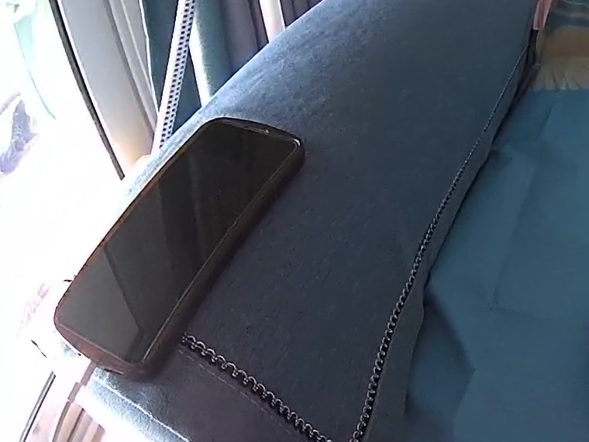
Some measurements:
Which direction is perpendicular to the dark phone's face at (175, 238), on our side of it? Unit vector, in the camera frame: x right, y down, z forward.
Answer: x=-0.10, y=-0.66, z=-0.74
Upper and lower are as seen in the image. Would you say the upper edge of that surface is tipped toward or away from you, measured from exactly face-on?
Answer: Away.
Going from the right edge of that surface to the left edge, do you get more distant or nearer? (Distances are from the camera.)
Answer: More distant.
